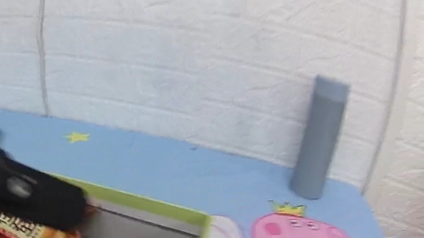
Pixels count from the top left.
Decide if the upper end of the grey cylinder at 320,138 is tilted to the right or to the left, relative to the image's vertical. right
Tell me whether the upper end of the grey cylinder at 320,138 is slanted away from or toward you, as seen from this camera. toward
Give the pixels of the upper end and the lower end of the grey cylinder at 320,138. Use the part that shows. 331,79 and 304,197
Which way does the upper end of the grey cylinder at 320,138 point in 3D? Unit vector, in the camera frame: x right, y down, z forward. x=0.15, y=-0.96, z=-0.25
